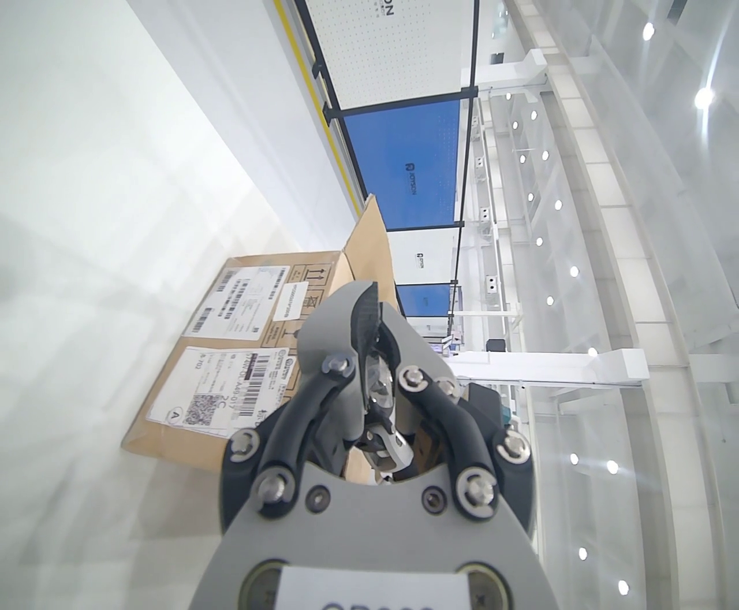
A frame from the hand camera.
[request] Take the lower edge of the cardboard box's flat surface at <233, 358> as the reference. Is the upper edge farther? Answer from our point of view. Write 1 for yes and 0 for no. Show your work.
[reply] Normal (right, down, forward): x=-0.20, y=-0.57, z=-0.80
Result: 1
